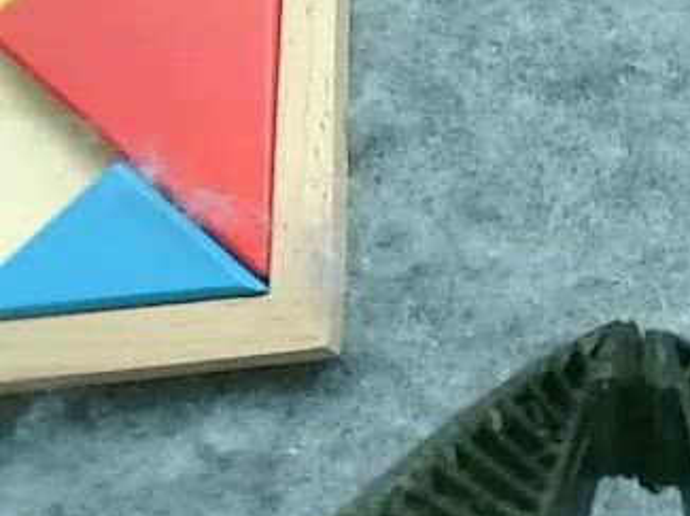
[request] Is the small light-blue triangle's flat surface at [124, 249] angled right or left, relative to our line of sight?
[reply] left
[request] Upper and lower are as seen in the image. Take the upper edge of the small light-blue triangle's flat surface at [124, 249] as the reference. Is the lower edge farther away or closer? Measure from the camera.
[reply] closer
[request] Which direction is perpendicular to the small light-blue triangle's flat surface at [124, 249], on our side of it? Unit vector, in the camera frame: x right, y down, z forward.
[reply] [-0.26, -0.30, -0.92]
